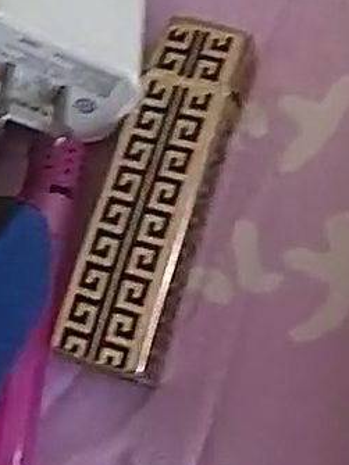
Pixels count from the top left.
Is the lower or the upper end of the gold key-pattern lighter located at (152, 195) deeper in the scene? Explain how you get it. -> Ends: upper (216, 20); lower (94, 370)
Axis, lower to upper (right, down, forward): (0.32, -0.93, 0.20)
Result: upper
